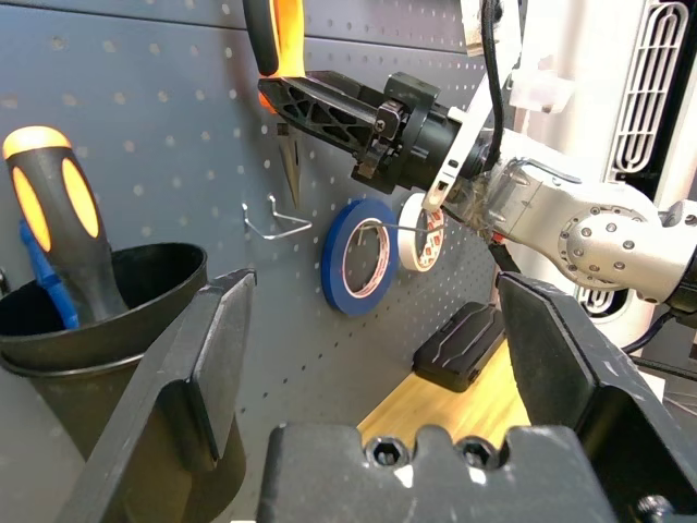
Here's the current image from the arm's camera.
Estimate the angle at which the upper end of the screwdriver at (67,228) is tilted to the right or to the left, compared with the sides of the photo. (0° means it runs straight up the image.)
To the left by 22°.
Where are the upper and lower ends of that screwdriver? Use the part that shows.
(25,127) and (105,319)
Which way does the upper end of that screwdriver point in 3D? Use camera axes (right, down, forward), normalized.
[-0.24, -0.94, -0.24]
